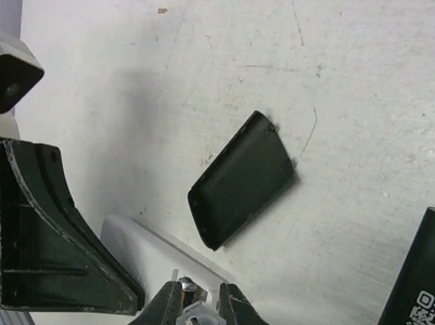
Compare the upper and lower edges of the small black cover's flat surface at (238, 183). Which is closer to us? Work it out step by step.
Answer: Normal (right, down, forward): (-0.79, -0.14, -0.60)
Result: lower
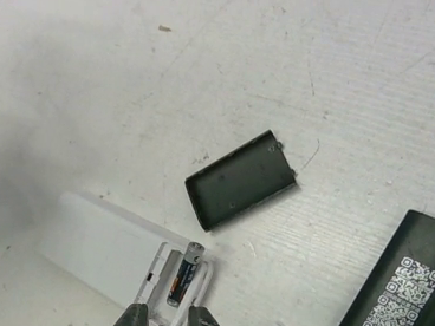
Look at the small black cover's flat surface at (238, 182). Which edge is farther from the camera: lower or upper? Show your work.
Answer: Normal (right, down, forward): (-0.38, -0.40, -0.83)
Result: upper
